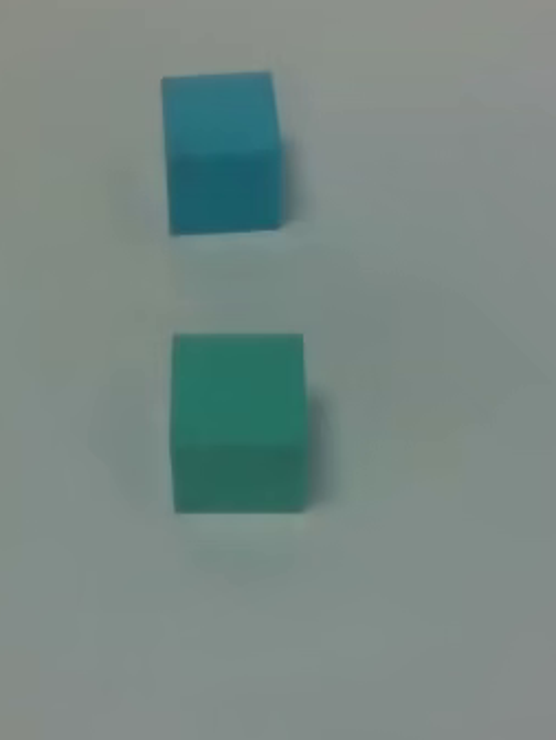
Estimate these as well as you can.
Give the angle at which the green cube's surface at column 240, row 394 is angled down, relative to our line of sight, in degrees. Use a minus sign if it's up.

-37

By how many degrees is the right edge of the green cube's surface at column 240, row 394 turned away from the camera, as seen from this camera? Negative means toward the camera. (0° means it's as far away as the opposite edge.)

1

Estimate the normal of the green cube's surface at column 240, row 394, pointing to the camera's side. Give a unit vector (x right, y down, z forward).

[0.04, -0.62, -0.79]

